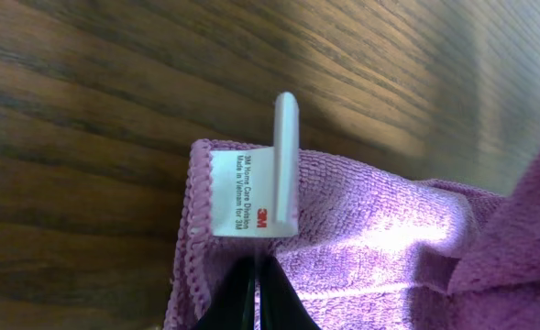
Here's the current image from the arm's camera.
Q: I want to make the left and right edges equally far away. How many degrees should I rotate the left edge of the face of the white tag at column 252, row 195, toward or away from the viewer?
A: Turn it 4° away from the viewer
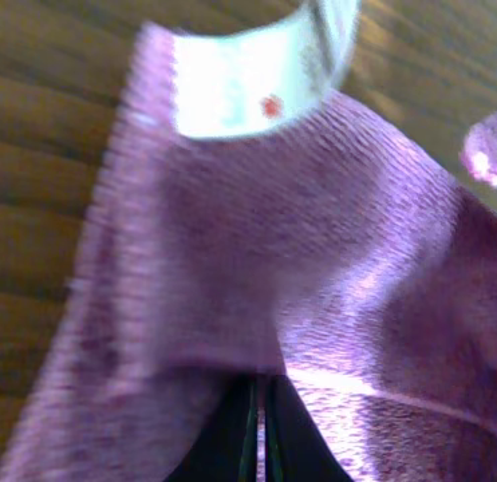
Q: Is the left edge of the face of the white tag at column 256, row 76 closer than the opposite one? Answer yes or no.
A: Yes
